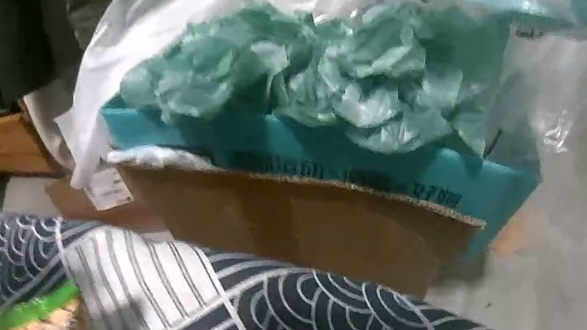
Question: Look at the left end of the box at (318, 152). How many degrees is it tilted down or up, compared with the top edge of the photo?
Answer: 10 deg up

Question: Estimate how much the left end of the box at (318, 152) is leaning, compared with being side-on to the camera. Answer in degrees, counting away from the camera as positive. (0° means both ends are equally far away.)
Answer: 8

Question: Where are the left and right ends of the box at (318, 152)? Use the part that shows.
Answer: (99, 136) and (528, 215)

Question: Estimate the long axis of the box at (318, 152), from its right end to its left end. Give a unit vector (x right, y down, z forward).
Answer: [-0.97, -0.18, 0.15]

